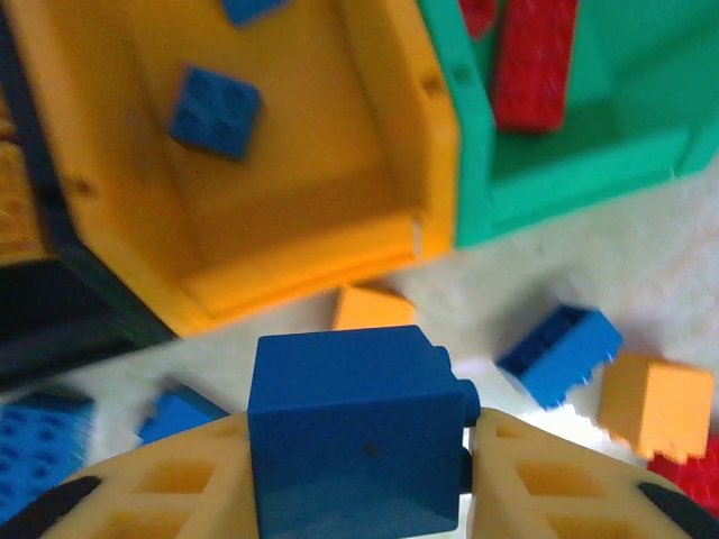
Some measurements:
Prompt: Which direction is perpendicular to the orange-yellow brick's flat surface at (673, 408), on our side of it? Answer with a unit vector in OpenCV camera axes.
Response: (0.06, 0.01, -1.00)

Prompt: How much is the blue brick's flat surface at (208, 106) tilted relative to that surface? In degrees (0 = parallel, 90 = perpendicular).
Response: 8 degrees

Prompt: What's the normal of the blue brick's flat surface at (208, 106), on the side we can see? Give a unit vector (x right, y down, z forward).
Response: (0.19, 0.04, -0.98)

